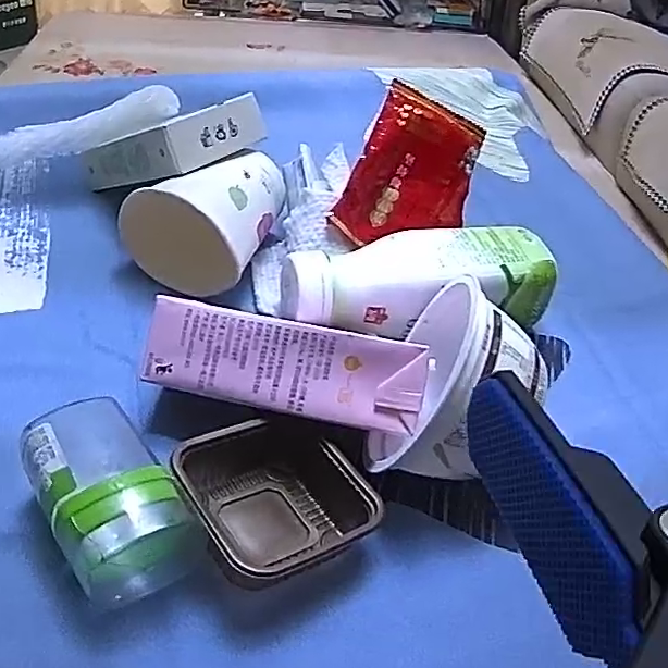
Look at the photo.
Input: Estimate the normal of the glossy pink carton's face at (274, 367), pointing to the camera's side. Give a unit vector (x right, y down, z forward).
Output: [-0.03, -0.01, -1.00]
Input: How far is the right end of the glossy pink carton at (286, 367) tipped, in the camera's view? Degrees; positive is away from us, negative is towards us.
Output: -5
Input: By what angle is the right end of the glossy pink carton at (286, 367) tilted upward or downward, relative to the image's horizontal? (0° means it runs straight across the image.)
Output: 13 degrees downward
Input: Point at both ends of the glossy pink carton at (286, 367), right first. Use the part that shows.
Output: (425, 396) and (147, 333)
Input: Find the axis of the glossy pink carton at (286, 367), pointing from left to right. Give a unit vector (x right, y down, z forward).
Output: [0.98, 0.21, -0.03]
